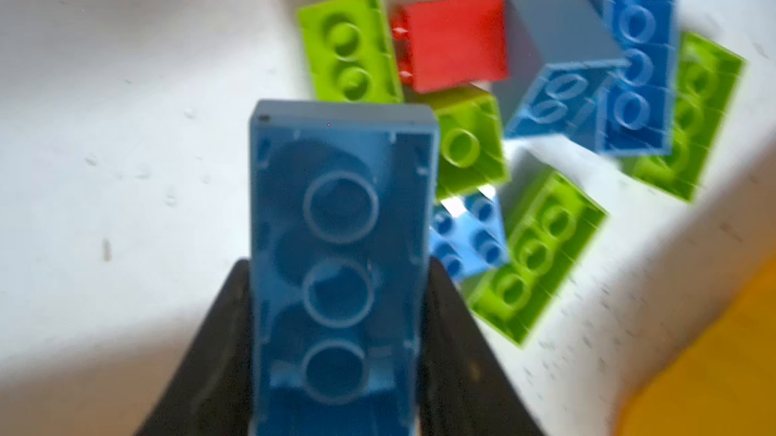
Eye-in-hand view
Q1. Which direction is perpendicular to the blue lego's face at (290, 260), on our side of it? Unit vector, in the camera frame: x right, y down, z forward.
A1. (0.14, 0.41, -0.90)

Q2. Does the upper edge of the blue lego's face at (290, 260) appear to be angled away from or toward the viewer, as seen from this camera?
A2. toward the viewer

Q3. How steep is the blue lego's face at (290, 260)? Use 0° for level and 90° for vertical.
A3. 8 degrees

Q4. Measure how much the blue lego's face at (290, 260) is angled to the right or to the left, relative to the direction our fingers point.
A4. to the right by 1 degree

